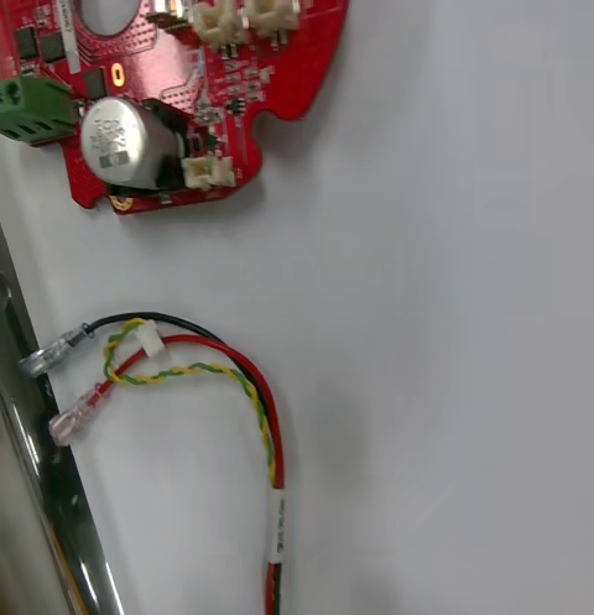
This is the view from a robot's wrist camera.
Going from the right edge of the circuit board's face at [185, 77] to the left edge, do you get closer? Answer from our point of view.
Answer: No
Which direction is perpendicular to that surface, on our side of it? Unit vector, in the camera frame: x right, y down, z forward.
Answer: x=-0.30, y=0.11, z=-0.95
